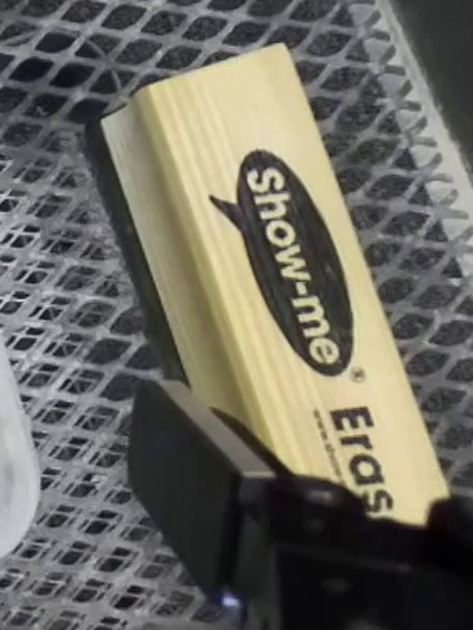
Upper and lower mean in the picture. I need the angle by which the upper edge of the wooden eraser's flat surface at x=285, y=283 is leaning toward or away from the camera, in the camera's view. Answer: Away by 6°
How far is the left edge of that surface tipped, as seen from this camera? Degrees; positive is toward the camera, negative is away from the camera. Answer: 28
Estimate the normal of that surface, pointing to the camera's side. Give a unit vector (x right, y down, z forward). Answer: (0.43, -0.06, -0.90)
